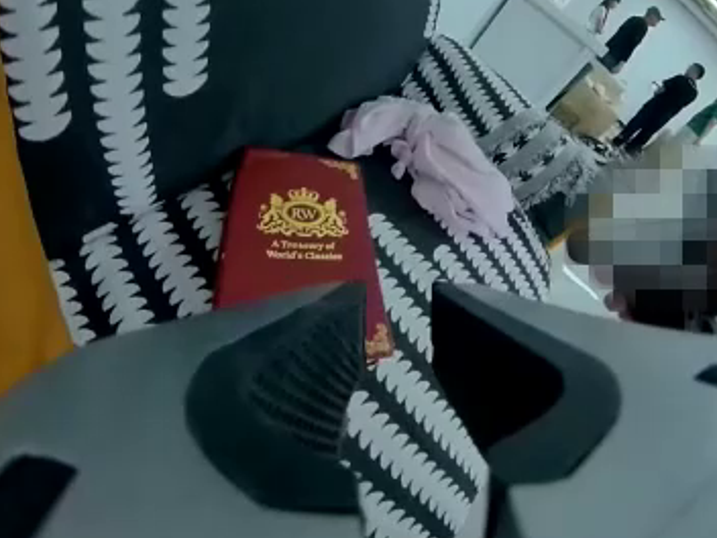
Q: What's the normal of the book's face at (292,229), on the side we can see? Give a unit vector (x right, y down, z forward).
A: x=0.32, y=-0.42, z=-0.85
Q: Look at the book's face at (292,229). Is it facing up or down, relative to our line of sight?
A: Up
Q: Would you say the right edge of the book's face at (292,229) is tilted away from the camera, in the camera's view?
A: Yes
